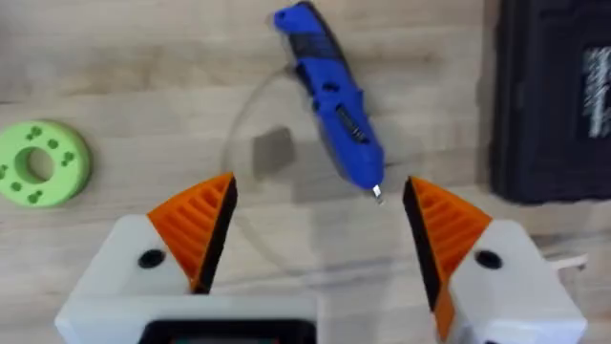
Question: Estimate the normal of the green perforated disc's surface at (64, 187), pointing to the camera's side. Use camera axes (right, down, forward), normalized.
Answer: [0.09, 0.15, -0.98]

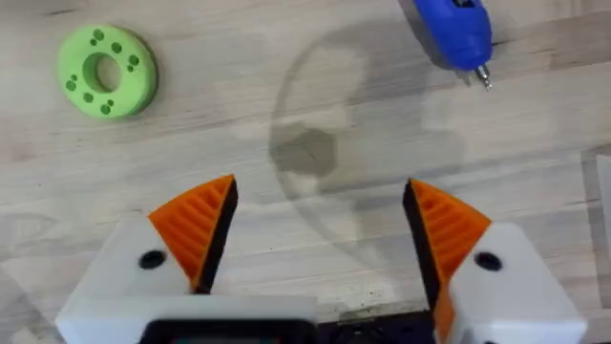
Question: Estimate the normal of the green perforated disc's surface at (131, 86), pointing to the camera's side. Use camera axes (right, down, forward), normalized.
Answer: [-0.04, 0.25, -0.97]

